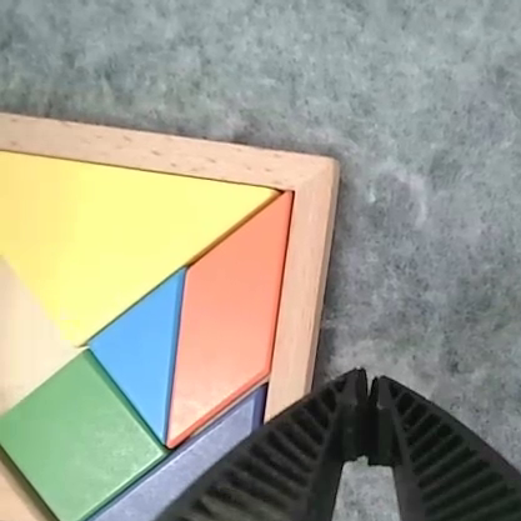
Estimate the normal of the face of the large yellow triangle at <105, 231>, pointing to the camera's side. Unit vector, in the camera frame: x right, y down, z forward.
(-0.29, -0.04, -0.96)

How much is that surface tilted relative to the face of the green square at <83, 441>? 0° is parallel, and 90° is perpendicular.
2°

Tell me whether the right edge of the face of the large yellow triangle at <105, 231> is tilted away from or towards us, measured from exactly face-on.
towards us

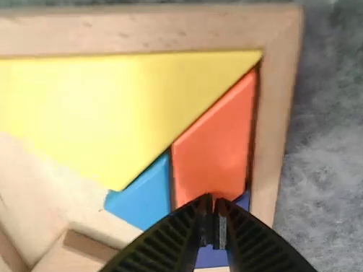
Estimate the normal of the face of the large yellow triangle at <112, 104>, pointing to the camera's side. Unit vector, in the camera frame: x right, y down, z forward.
(-0.02, 0.56, -0.83)

